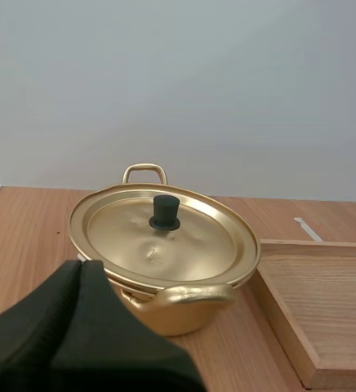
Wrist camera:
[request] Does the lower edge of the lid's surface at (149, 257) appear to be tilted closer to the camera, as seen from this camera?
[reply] Yes
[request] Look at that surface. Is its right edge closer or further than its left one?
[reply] Further
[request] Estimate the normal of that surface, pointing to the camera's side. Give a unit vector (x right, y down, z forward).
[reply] (0.15, -0.88, -0.46)
